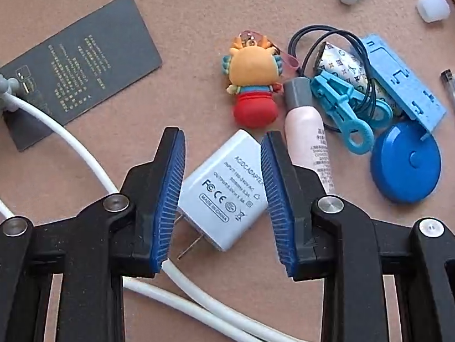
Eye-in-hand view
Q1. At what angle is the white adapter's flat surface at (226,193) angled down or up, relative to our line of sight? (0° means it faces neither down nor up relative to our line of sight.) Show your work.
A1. Normal (right, down, forward): [0.21, -0.15, -0.97]
Result: Up by 5°

